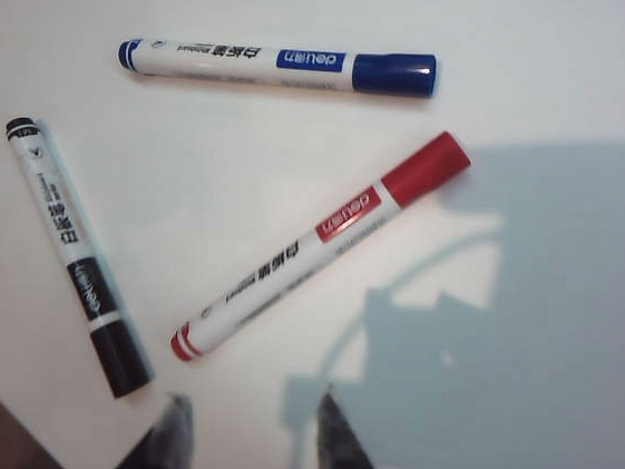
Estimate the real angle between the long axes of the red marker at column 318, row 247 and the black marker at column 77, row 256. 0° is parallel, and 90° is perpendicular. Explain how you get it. Ends: right column 459, row 146; left column 174, row 351
Axis, left to right (right, down, forward): (0.78, -0.57, -0.27)
Other ends: upper column 19, row 117; lower column 133, row 389
Other axis, lower to upper: (-0.47, -0.87, 0.15)
Result: 85 degrees
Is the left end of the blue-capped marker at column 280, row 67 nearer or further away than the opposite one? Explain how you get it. Ends: left column 119, row 54; right column 435, row 79
Axis, right to left (right, down, forward): (-0.93, -0.18, 0.32)
Result: Further away
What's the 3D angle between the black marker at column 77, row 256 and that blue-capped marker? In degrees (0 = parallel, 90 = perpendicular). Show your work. Ends: upper column 19, row 117; lower column 133, row 389
Axis, lower to upper (right, down, forward): (-0.47, -0.87, 0.15)
Other ends: right column 435, row 79; left column 119, row 54
Other axis, left to right: (0.93, 0.18, -0.32)
Result: 50 degrees
